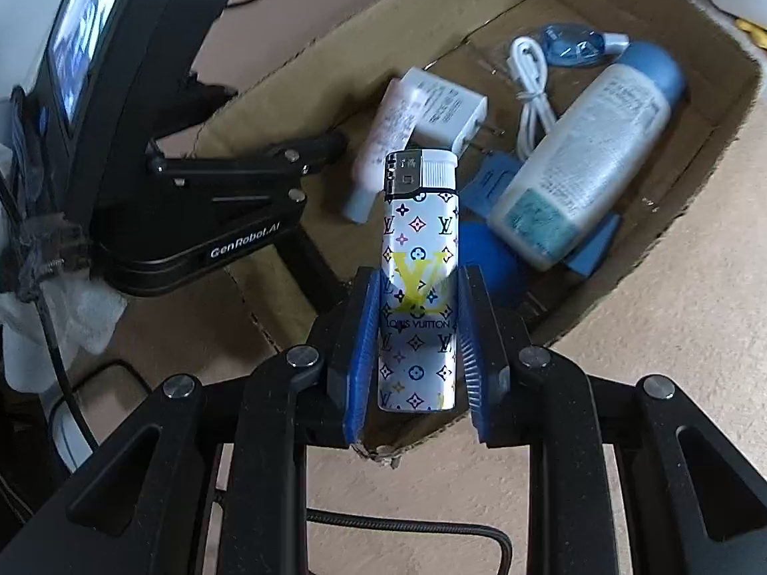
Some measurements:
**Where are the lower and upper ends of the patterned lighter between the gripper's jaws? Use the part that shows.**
416,413 and 423,149

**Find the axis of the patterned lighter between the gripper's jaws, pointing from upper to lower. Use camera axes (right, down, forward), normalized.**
[-0.03, 1.00, 0.05]

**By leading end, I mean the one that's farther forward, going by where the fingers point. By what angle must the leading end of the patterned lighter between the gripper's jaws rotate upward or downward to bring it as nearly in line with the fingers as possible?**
Turn it 62 degrees down

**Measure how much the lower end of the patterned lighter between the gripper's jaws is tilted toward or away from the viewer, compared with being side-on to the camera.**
2 degrees away

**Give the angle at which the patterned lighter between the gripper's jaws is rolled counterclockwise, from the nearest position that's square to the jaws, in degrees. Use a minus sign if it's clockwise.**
-2

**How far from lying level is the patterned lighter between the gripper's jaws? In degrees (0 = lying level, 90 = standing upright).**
11 degrees

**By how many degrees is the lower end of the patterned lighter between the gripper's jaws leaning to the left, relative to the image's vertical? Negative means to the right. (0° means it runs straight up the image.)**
1

